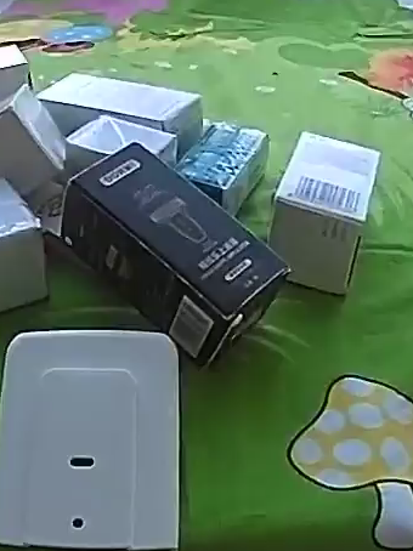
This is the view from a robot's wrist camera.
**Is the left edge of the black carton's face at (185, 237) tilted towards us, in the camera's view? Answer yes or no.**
yes

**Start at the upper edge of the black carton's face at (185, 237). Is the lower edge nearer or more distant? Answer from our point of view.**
nearer

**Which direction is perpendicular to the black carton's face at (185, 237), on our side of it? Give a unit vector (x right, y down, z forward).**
x=0.24, y=-0.58, z=-0.78

